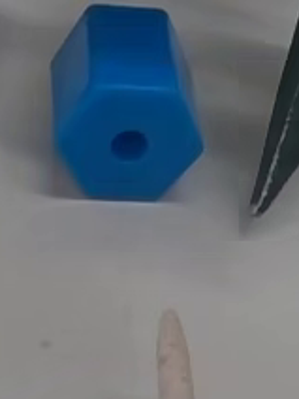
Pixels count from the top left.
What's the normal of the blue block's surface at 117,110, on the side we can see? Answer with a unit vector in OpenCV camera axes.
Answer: (0.05, 0.63, -0.77)
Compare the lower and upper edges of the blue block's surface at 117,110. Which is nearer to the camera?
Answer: the upper edge
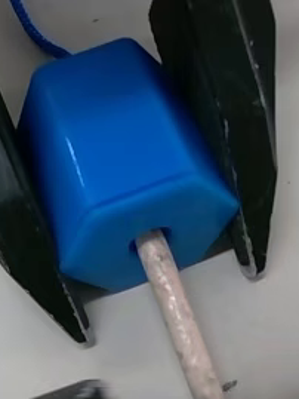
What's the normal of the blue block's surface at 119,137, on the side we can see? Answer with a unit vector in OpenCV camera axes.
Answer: (-0.06, -0.55, -0.83)
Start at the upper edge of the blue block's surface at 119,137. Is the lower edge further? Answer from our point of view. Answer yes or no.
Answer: no
